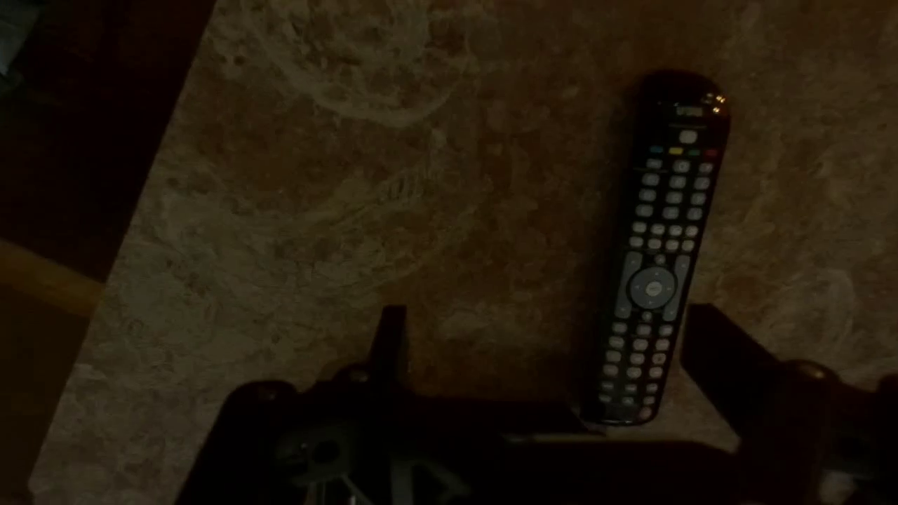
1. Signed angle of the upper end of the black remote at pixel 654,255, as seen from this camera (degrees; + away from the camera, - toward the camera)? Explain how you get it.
Ends: upper 693,72; lower 617,429
Axis, lower to upper (right, down, forward): x=0.08, y=-0.95, z=-0.31
Result: -17
